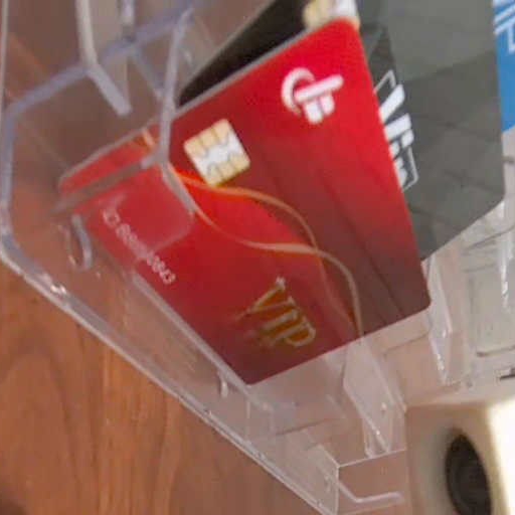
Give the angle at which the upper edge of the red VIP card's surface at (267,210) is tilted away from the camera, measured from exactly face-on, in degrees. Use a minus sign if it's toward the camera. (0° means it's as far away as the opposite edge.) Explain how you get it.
Normal (right, down, forward): x=0.16, y=0.74, z=-0.65
Result: -46

